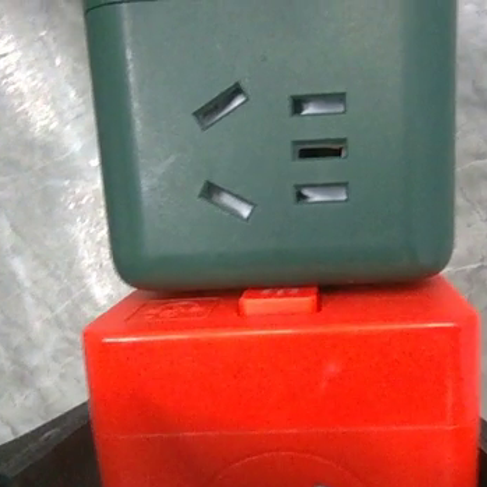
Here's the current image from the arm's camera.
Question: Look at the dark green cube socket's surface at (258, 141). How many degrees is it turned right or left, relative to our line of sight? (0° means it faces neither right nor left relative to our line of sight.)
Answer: 6° left

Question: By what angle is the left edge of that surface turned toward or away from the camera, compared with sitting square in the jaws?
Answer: 2° away

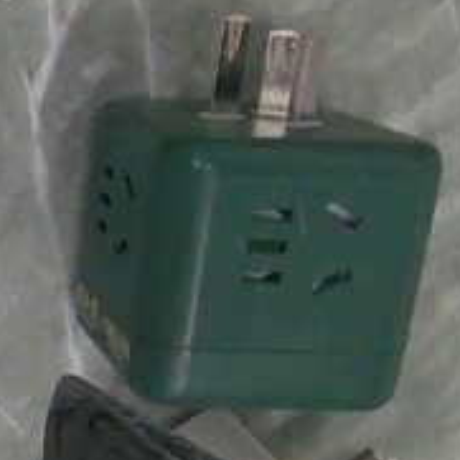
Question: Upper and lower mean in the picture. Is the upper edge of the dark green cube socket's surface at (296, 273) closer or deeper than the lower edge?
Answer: closer

